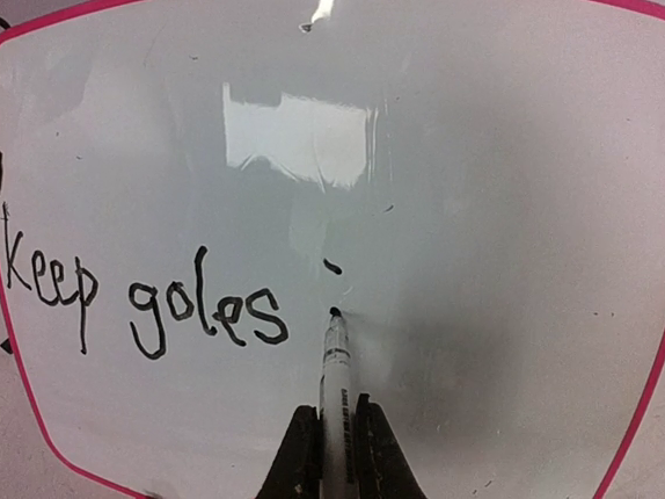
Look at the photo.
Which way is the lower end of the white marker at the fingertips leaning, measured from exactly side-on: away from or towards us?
Towards.
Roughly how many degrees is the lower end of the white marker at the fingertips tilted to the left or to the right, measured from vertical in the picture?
1° right.
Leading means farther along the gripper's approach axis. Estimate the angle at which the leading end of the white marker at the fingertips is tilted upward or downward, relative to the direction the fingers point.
14° down.
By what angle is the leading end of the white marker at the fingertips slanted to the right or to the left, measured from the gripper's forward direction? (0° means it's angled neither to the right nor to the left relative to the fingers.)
0°.
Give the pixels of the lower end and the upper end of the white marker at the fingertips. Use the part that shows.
338,498 and 335,308
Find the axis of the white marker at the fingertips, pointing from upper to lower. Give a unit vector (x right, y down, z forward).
(0.00, 0.28, -0.96)
